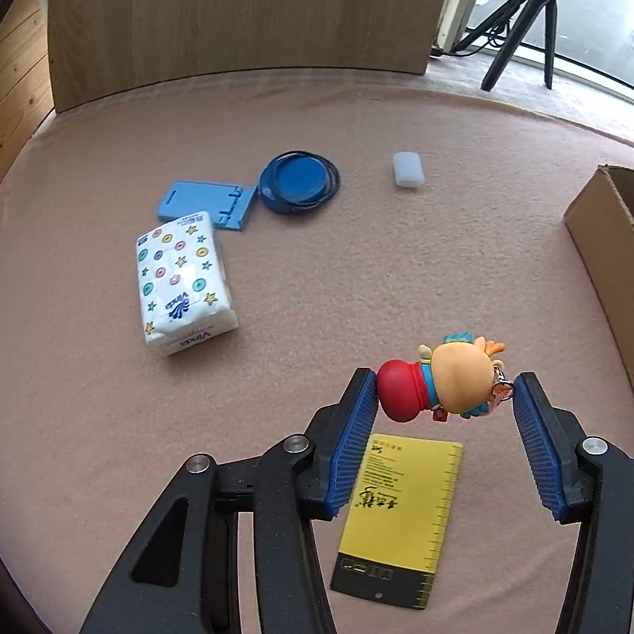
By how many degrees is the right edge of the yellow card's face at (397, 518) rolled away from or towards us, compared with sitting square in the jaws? 14° away
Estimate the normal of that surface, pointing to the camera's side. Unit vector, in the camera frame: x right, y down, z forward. [-0.07, -0.43, -0.90]
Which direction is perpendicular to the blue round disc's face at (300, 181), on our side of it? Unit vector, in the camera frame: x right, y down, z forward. [0.07, -0.39, -0.92]
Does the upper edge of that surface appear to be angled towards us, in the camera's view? Nope
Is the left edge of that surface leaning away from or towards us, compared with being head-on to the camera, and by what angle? 5° towards
